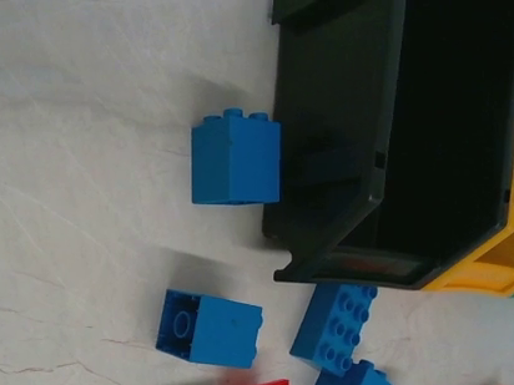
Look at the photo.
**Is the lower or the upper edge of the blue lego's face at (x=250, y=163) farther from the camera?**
upper

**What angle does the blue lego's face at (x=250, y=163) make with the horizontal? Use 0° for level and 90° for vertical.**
1°

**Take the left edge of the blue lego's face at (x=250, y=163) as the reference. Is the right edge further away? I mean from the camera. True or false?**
true

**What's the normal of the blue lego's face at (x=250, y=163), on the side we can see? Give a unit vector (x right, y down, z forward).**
(0.65, -0.07, -0.76)

